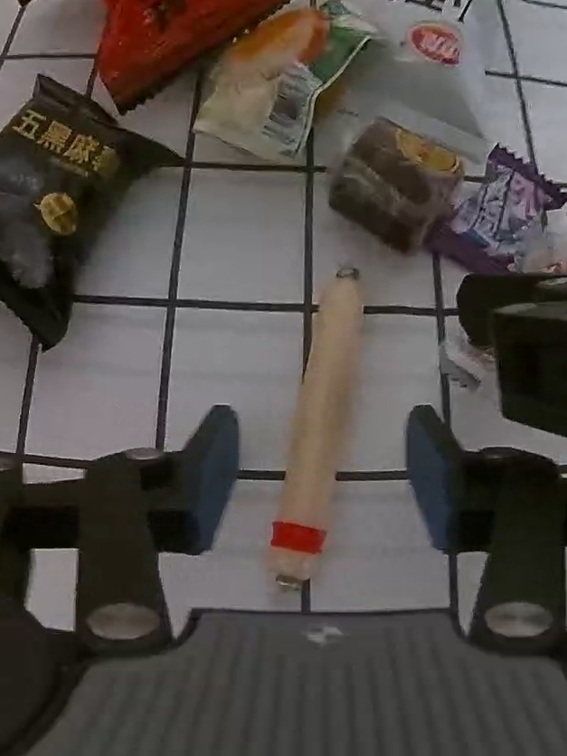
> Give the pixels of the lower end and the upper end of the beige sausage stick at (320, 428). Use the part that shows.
(291, 588) and (347, 267)
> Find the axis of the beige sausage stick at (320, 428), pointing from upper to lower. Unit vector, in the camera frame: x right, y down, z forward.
(-0.18, 0.93, -0.30)
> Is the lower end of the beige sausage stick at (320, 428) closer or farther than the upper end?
Closer.
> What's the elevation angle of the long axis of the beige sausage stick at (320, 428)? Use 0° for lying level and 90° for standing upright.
1°.
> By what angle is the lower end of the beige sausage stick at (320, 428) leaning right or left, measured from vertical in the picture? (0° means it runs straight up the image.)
10° left.
